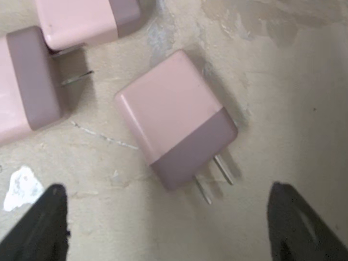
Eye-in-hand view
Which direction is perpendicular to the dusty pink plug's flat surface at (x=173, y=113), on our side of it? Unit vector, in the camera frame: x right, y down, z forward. [0.07, -0.06, -1.00]
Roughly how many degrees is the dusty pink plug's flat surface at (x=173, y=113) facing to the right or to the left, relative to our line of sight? to the right by 4°
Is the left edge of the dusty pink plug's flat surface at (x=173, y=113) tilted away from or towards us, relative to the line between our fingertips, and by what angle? towards us by 4°
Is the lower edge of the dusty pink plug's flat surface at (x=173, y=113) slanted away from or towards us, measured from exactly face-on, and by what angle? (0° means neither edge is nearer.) towards us by 6°
